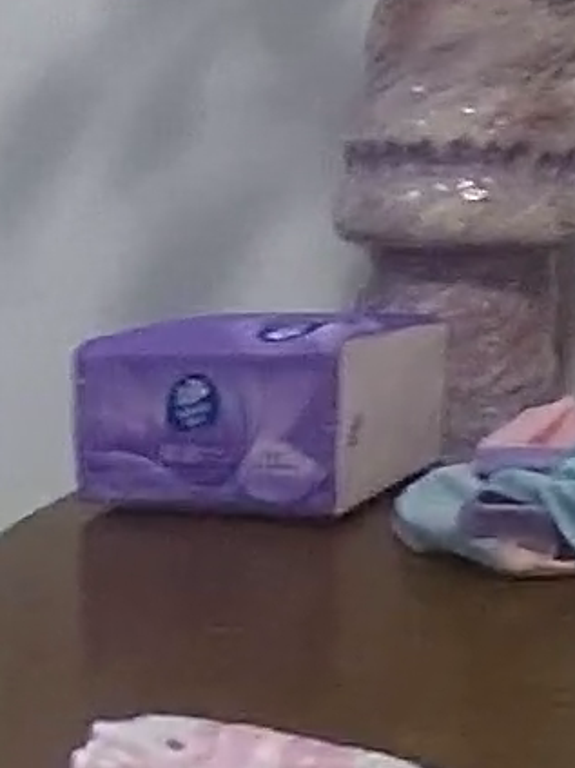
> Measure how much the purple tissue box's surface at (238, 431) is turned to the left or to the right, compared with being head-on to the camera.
32 degrees left
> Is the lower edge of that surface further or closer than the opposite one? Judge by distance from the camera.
Further
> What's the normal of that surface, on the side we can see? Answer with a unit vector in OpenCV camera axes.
(-0.50, 0.13, -0.86)
